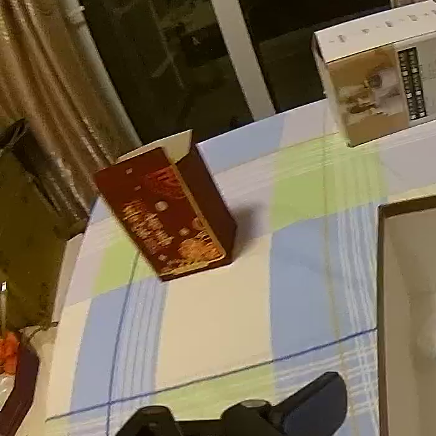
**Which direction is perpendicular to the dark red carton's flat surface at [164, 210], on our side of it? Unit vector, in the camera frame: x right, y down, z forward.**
(-0.16, 0.64, -0.75)

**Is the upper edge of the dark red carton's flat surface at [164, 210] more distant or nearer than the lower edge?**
nearer

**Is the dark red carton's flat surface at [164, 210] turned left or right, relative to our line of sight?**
left

